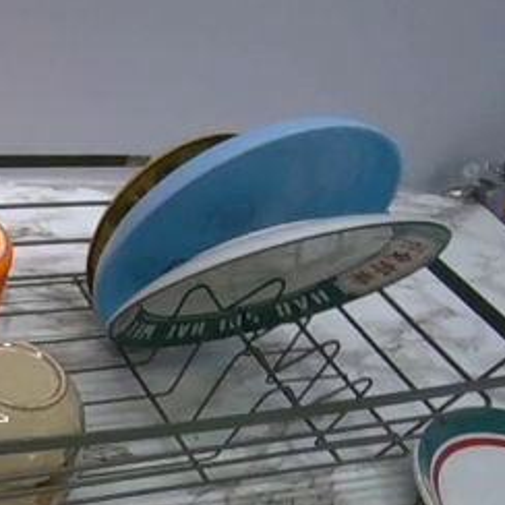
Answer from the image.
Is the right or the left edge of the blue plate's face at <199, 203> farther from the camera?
The right edge.
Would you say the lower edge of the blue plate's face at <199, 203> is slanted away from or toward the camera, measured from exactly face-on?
Away from the camera.
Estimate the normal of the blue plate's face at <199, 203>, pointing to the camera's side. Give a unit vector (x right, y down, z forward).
(0.49, 0.66, -0.58)
